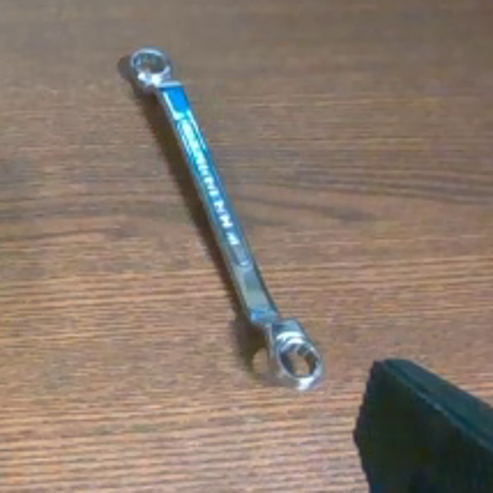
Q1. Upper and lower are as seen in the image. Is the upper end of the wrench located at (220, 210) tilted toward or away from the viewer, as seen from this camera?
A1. away

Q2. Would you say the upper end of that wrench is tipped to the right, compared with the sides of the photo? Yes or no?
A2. no

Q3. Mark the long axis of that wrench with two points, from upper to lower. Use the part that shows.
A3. (149, 44) and (297, 392)

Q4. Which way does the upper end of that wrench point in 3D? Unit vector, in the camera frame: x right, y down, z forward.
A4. [-0.34, -0.83, 0.44]

